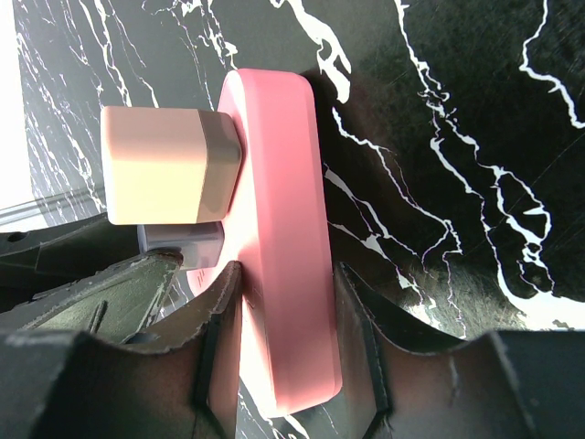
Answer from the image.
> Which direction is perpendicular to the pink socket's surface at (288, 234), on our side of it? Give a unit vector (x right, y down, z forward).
(0.26, -0.01, -0.97)
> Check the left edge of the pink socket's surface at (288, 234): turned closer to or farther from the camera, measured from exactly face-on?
Closer.
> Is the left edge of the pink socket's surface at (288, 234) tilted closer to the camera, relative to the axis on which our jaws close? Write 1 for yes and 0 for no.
1
